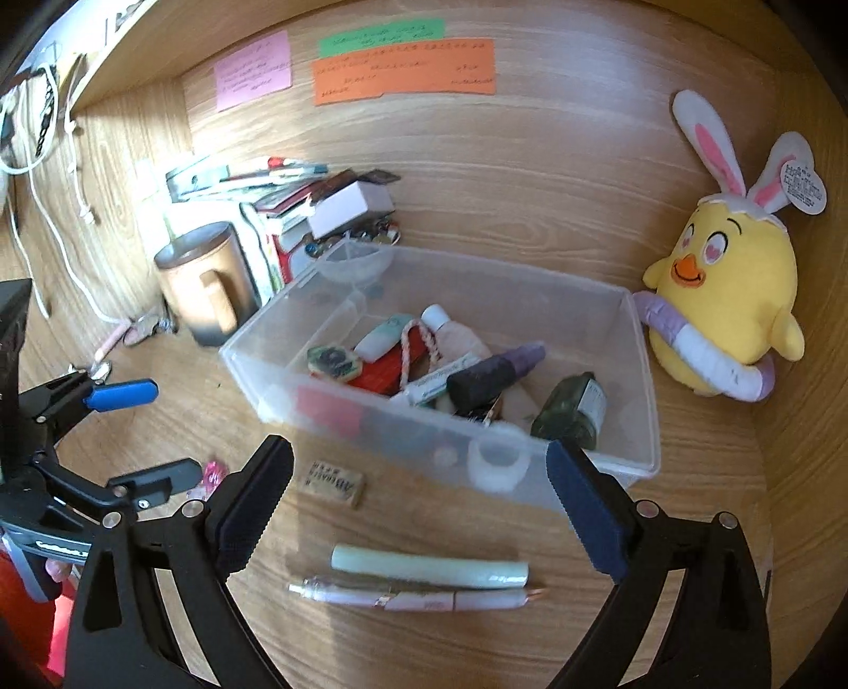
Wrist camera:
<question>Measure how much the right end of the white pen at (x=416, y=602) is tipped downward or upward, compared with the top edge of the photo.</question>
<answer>downward by 2 deg</answer>
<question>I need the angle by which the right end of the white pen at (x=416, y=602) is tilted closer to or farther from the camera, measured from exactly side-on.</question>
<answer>closer to the camera by 4 deg</answer>
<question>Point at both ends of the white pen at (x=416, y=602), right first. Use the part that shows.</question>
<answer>(x=545, y=594) and (x=288, y=585)</answer>
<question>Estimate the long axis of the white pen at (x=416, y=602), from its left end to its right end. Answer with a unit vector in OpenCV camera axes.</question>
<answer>[1.00, -0.01, -0.05]</answer>
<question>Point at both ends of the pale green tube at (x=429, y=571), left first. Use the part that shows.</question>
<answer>(x=332, y=554) and (x=528, y=575)</answer>
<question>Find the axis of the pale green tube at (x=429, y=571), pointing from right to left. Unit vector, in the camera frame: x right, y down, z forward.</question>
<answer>[-0.99, -0.06, 0.12]</answer>
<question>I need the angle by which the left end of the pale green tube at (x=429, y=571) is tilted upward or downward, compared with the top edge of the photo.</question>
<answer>upward by 6 deg</answer>
